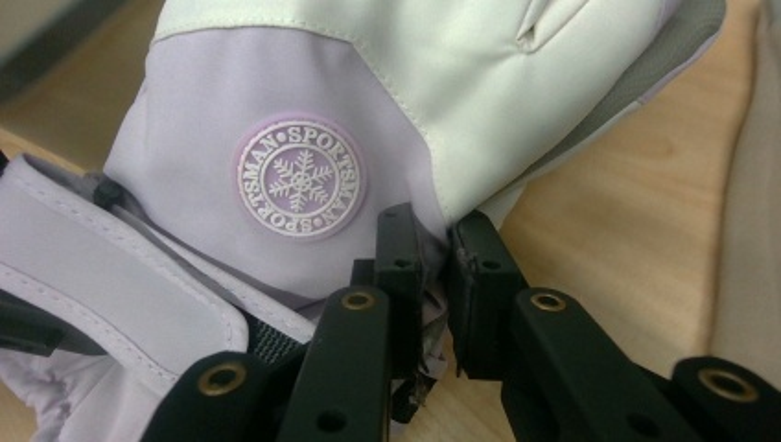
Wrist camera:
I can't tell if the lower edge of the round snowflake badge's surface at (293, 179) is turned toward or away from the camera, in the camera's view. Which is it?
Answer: away
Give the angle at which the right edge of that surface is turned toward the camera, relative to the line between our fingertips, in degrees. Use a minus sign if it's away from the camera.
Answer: -6
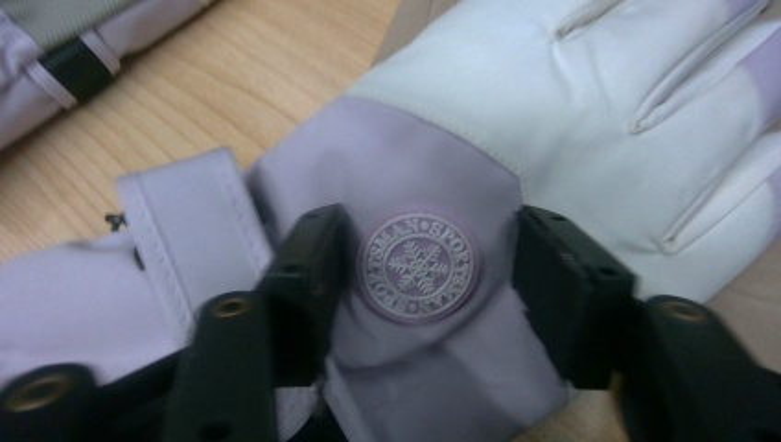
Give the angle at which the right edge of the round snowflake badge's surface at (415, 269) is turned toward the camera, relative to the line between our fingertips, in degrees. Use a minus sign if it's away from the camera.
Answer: 4
